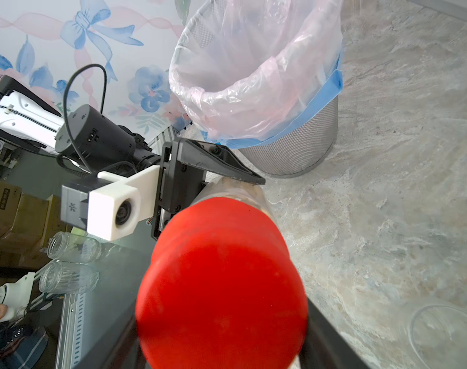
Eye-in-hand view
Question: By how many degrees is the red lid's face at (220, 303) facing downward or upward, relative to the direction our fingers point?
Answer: upward by 18 deg

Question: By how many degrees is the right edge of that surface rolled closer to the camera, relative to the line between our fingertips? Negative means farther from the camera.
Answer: -1

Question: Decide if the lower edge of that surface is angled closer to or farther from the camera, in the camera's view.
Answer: farther from the camera

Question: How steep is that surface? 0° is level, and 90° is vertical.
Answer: 45 deg

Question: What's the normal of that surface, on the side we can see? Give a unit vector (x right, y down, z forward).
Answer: (0.05, 0.15, -0.99)

